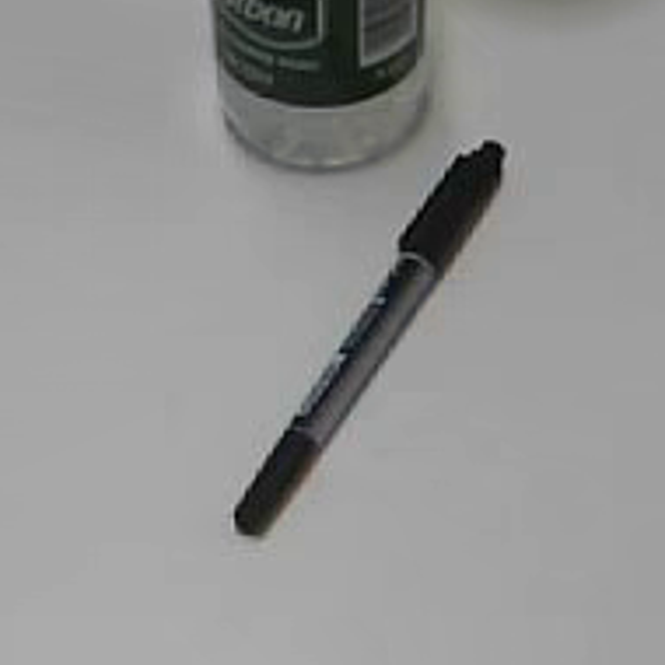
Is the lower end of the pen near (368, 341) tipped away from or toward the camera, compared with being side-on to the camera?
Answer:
Toward the camera.
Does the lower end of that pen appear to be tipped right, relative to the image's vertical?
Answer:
No.
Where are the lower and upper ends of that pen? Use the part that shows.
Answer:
(243, 533) and (495, 144)
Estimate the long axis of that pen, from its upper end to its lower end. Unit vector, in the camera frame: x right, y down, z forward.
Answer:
[-0.46, 0.69, -0.55]
